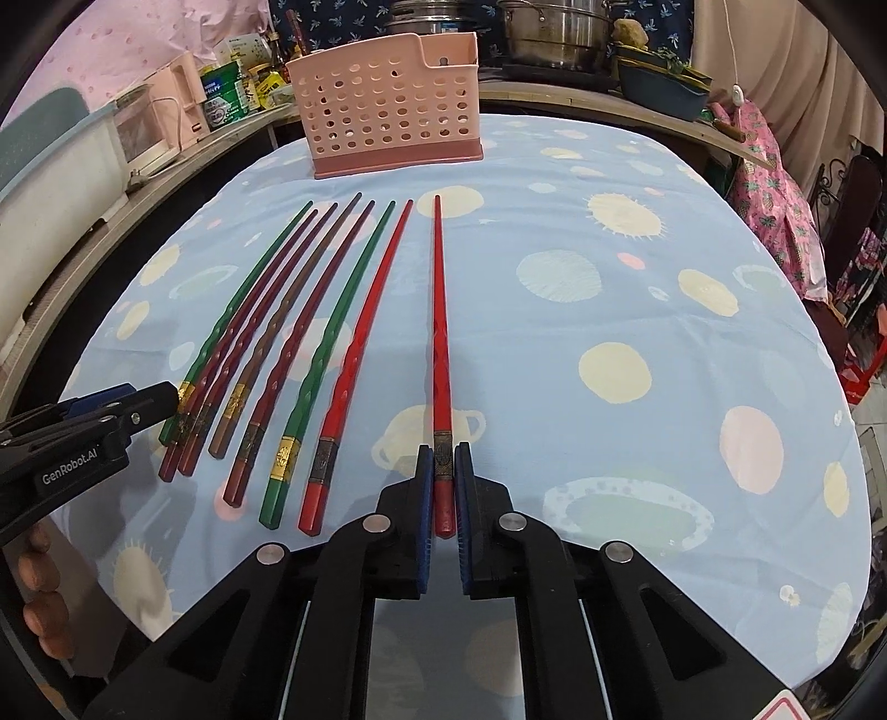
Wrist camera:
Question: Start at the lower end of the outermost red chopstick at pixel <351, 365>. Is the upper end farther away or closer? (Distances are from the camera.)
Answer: farther away

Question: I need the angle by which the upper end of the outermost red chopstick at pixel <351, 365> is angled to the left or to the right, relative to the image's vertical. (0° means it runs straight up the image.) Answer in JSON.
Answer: {"direction": "right", "degrees": 17}

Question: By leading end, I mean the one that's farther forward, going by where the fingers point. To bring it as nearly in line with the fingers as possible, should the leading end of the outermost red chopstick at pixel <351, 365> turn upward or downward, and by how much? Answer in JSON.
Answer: {"turn": "down", "degrees": 40}

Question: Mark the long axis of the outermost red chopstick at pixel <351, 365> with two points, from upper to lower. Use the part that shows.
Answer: <411, 199> and <308, 535>

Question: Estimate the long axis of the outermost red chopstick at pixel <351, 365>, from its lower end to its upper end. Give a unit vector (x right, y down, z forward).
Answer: x=0.10, y=-0.80, z=0.59

